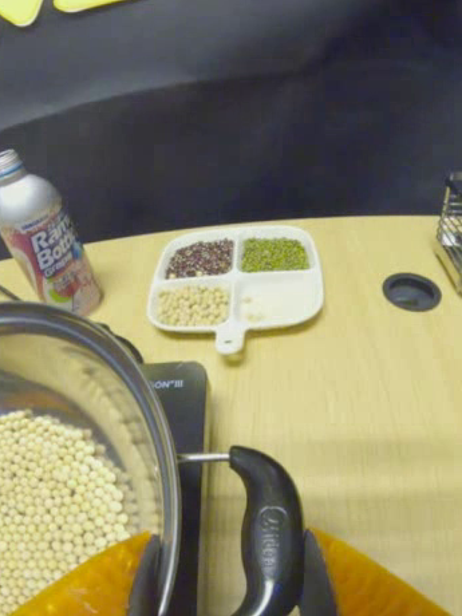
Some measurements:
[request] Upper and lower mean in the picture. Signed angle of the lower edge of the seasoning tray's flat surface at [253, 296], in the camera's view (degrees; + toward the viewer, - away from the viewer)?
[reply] 48
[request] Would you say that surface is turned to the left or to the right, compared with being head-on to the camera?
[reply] Left
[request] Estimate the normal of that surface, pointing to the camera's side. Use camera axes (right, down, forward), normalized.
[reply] (-0.19, -0.71, -0.68)
